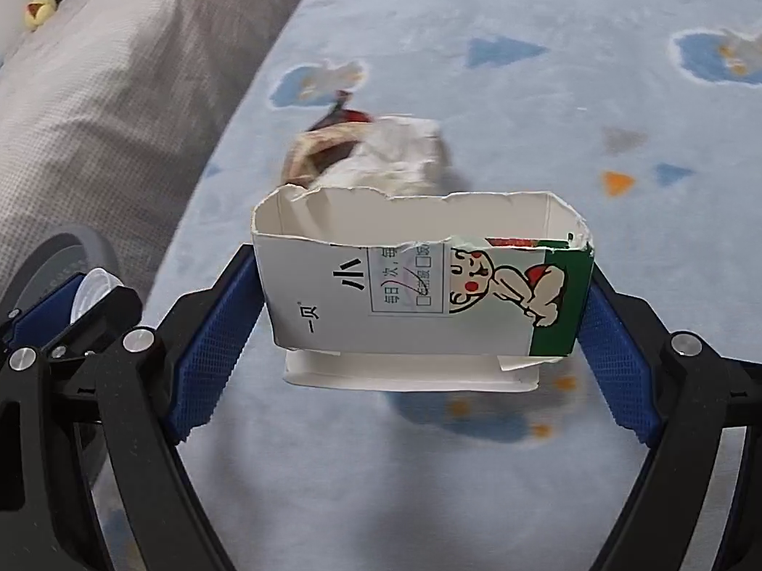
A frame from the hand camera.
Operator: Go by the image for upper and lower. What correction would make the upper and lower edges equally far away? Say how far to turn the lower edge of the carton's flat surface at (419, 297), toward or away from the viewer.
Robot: Turn it 36 degrees toward the viewer
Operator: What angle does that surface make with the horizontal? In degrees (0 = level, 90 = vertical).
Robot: 57 degrees
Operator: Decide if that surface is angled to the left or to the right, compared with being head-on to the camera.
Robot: Left
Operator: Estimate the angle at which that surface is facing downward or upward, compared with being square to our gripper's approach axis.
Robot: 0 degrees
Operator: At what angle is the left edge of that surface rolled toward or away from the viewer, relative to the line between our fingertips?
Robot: 7 degrees away
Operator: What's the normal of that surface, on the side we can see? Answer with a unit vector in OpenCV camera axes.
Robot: x=-0.19, y=0.56, z=-0.80
